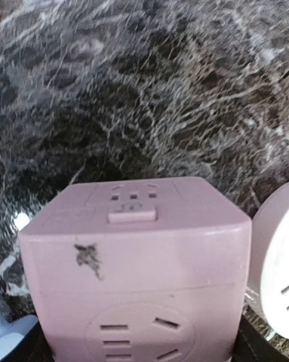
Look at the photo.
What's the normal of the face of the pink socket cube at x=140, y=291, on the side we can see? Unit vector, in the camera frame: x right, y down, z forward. [0.04, 0.17, -0.98]
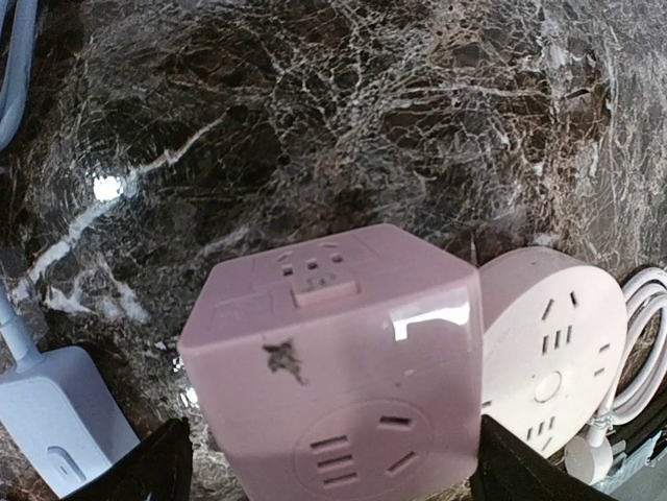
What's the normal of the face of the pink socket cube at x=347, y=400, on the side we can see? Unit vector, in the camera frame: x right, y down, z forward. [0.16, 0.23, -0.96]
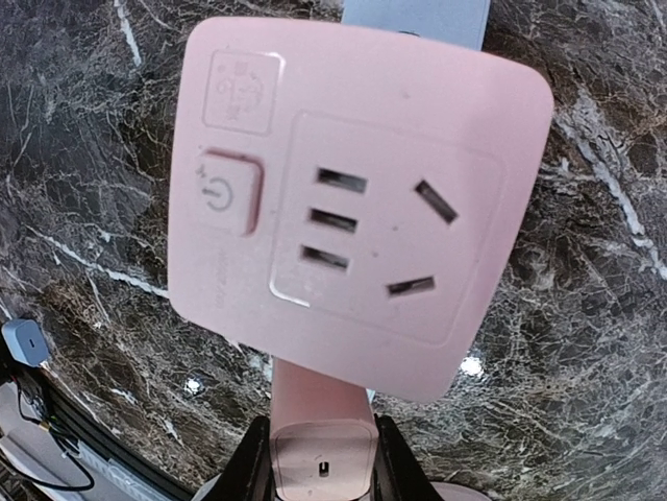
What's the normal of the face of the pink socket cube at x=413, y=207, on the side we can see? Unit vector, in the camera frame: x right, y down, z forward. [-0.26, 0.32, -0.91]
